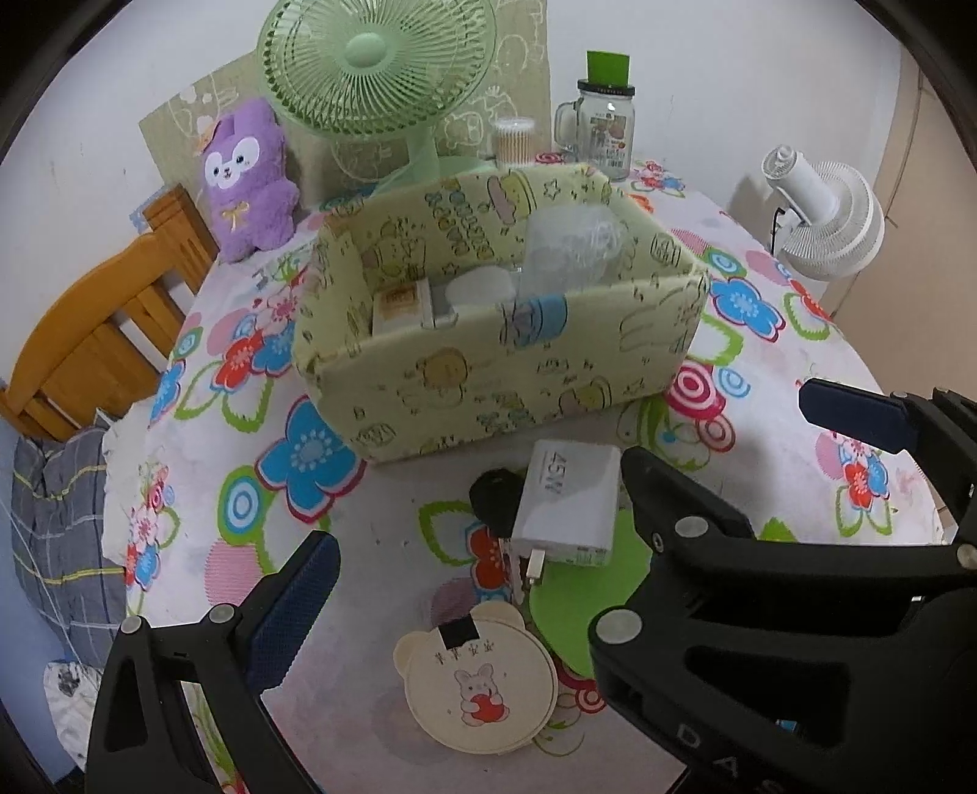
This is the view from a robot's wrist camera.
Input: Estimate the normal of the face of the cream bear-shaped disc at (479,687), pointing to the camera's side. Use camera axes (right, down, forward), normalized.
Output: (-0.09, -0.58, -0.81)
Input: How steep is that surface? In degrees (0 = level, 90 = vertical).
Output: 1°
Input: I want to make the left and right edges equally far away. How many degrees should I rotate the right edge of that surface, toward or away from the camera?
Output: turn it away from the camera by 7°
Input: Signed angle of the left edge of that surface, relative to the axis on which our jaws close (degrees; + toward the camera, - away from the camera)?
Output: -5
